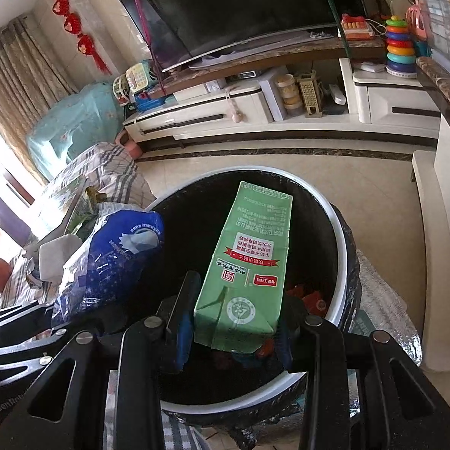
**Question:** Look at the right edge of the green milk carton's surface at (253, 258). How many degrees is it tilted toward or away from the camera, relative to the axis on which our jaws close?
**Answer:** 6 deg away.

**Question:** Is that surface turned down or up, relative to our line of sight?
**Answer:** Up.

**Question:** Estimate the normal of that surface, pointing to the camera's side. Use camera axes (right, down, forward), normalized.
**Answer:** [0.09, -0.65, -0.75]

